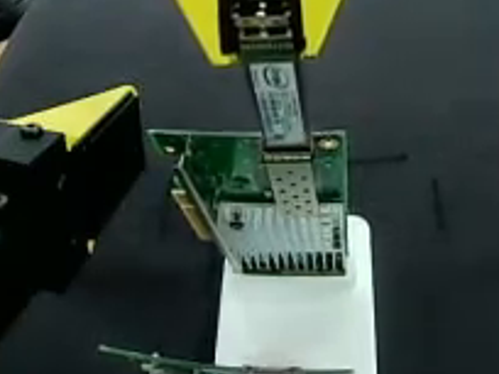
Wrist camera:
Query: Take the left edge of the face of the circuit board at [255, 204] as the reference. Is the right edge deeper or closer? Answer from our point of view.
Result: closer
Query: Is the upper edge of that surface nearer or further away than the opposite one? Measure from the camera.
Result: nearer
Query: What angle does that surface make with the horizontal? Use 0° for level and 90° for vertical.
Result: 87 deg
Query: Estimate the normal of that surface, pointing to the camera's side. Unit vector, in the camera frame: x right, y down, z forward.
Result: (-0.13, 0.86, -0.49)
